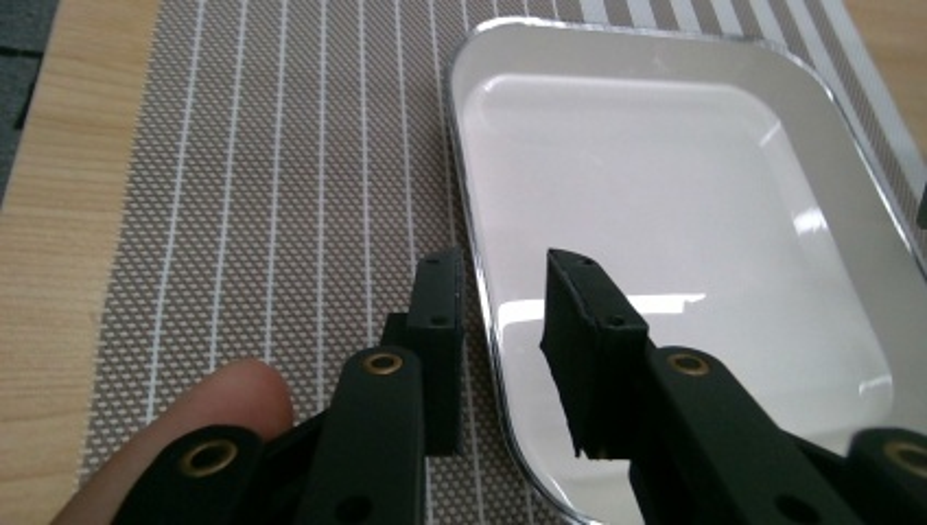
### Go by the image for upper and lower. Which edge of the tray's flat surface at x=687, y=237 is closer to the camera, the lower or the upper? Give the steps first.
Normal (right, down, forward): x=0.22, y=-0.35, z=-0.91
Result: The lower edge.

